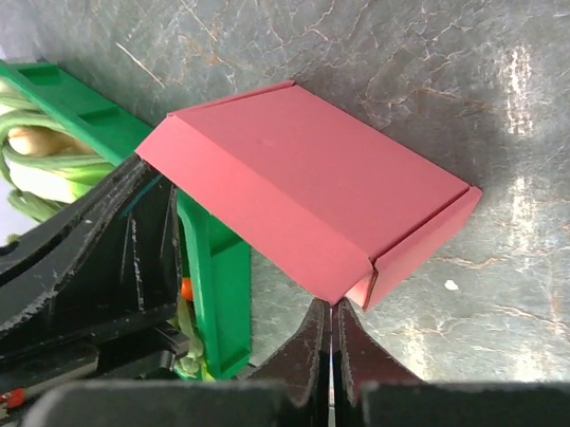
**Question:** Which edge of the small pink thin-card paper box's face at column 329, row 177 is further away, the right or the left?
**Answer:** right

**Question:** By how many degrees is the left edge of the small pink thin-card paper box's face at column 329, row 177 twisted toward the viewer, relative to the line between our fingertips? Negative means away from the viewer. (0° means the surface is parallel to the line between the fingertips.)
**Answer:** 11

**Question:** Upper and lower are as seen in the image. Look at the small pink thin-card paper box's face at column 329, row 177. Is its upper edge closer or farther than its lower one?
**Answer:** farther

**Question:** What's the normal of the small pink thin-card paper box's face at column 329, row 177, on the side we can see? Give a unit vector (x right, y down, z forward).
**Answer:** [0.12, -0.76, -0.63]

